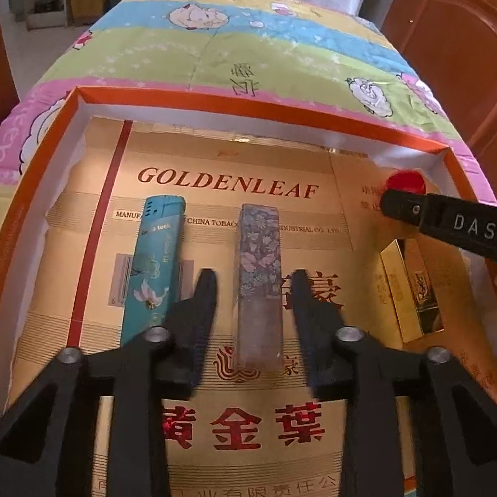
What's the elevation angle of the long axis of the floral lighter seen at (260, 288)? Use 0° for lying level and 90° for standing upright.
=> 1 degree
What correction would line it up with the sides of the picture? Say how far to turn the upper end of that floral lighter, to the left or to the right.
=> Turn it to the left by 1 degree
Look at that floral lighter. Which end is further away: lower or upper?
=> The upper end
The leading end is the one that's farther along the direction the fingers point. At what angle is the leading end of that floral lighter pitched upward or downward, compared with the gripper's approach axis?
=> Upward by 39 degrees
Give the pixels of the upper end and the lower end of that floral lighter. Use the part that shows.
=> (261, 204) and (259, 371)
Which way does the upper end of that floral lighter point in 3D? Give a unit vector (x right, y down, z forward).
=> [0.03, -0.89, 0.45]
